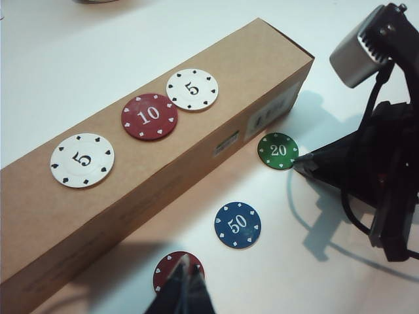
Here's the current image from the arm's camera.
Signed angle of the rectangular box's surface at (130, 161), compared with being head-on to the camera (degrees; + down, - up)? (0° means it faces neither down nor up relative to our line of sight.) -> -26
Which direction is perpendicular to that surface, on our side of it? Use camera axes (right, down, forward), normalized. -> x=0.06, y=-0.44, z=-0.89
